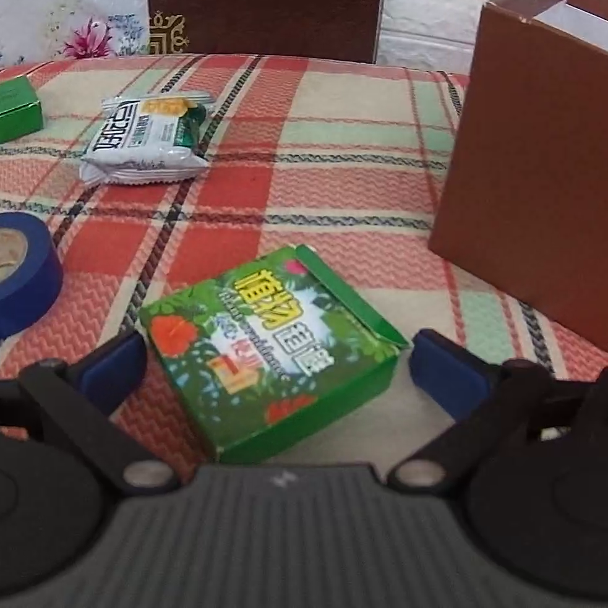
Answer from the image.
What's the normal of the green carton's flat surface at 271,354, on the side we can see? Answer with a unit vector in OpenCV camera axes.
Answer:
(0.04, -0.67, -0.74)
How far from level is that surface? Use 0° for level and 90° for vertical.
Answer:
2°
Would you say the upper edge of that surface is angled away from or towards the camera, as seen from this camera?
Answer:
away
